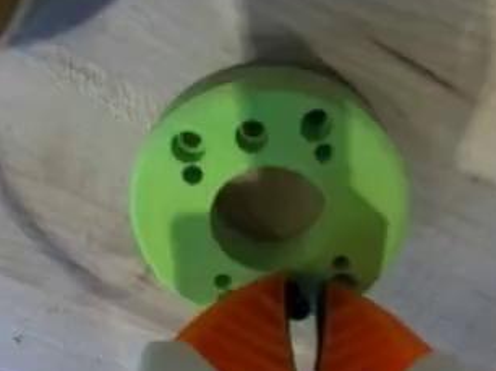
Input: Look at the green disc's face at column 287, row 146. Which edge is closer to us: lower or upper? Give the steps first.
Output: Normal (right, down, forward): [-0.05, 0.42, -0.91]
Result: the upper edge
